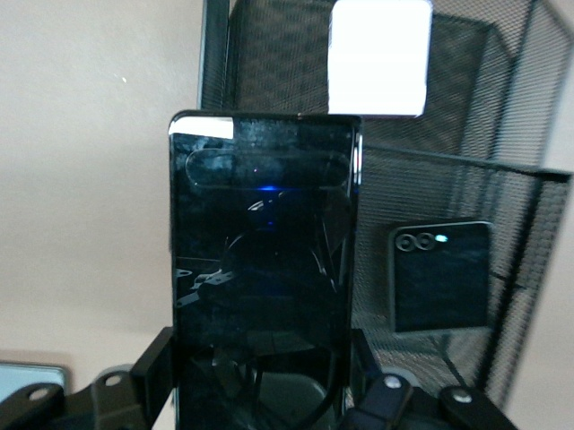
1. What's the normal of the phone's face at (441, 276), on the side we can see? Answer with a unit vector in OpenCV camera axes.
[-0.02, 0.16, -0.99]
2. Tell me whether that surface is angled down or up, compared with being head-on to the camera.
down
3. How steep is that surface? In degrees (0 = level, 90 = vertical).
4 deg
